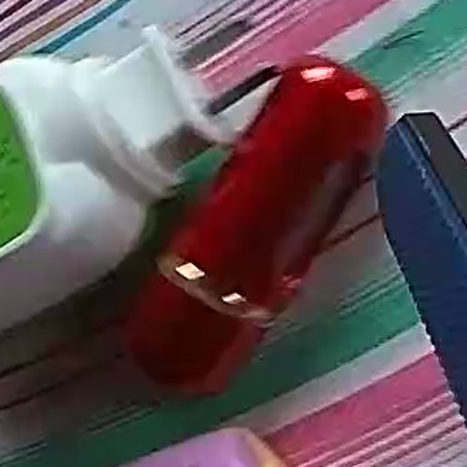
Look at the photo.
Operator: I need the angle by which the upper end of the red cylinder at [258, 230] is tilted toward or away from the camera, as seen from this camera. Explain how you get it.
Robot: Ends: upper [352, 70]; lower [158, 384]
Axis, lower to upper (right, down, forward): (0.51, -0.85, -0.08)
Result: toward the camera by 4 degrees
